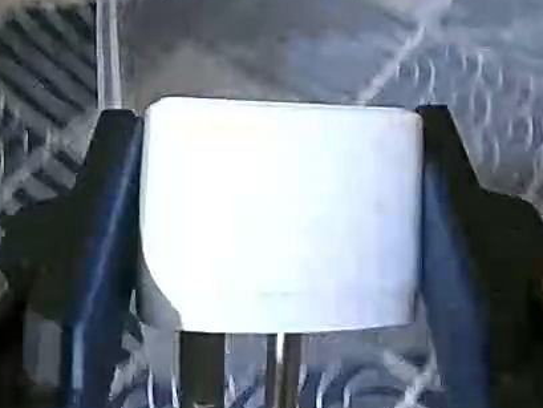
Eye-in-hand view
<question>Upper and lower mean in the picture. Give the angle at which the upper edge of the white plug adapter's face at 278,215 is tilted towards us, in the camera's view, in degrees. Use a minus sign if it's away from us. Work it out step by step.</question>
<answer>Normal (right, down, forward): (0.07, 0.05, -1.00)
Result: 3</answer>
